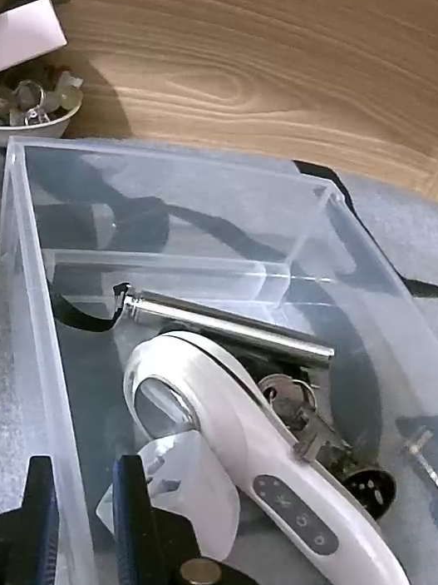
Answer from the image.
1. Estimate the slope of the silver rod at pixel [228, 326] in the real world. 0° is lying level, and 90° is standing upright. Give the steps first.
Ends: right [334, 355]; left [121, 298]
Axis, left to right (right, down, forward): x=0.97, y=0.25, z=0.04
Up: x=0.36, y=-0.70, z=-0.62
Result: 8 degrees
